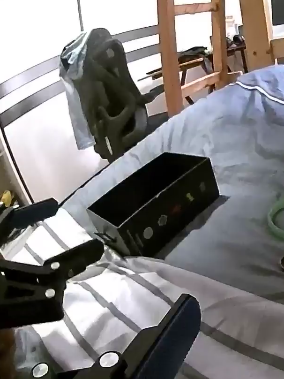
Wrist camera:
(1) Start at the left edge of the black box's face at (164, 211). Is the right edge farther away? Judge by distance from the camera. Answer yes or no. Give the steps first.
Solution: Normal (right, down, forward): [0.49, 0.13, -0.86]
Result: yes
